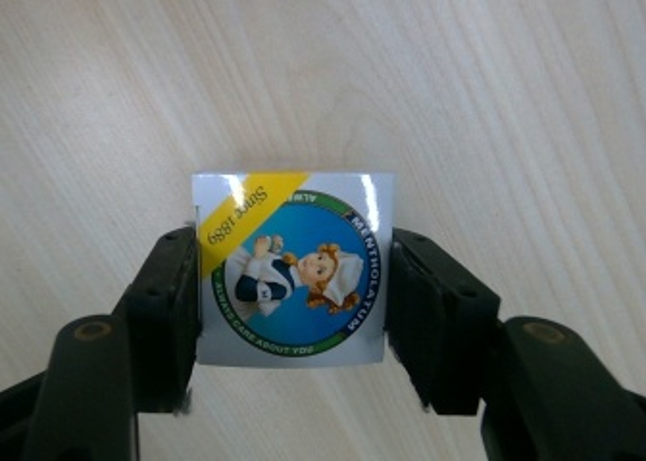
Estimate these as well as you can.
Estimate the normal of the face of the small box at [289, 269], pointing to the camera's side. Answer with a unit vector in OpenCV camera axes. [0.14, 0.09, -0.99]
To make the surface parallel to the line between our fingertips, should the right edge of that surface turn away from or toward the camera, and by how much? Turn it 2° away from the camera
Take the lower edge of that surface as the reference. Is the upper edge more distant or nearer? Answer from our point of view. Nearer
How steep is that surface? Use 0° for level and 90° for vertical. 8°
